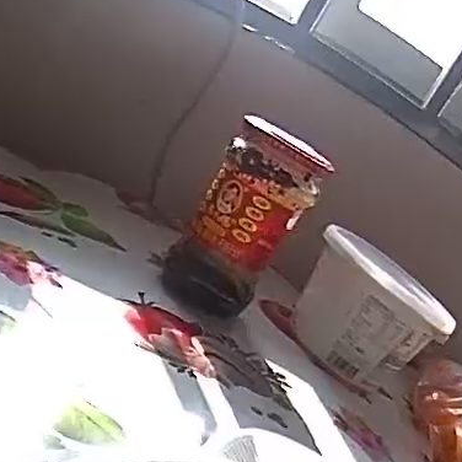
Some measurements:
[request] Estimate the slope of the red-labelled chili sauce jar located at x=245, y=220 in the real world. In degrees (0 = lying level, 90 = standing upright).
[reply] 88 deg.
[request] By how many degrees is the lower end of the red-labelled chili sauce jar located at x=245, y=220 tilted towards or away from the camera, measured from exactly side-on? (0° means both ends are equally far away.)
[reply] 12 deg away from the camera.
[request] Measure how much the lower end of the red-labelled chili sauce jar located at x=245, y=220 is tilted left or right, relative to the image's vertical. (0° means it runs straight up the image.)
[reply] 29 deg left.
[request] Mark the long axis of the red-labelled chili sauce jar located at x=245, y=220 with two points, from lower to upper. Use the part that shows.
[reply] x=196, y=307 and x=292, y=135
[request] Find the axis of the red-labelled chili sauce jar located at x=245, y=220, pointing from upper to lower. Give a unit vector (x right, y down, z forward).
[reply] (-0.48, 0.85, 0.22)
